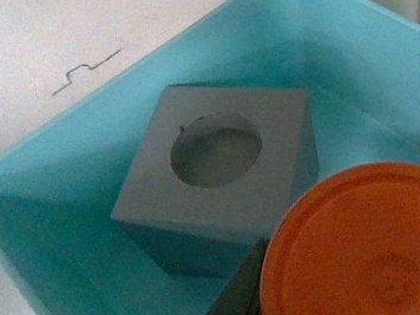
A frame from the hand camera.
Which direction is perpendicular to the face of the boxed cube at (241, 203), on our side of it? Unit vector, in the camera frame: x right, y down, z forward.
[-0.19, -0.55, -0.81]
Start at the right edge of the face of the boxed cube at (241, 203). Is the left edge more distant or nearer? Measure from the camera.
more distant
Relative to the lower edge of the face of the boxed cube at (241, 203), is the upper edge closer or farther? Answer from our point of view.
farther
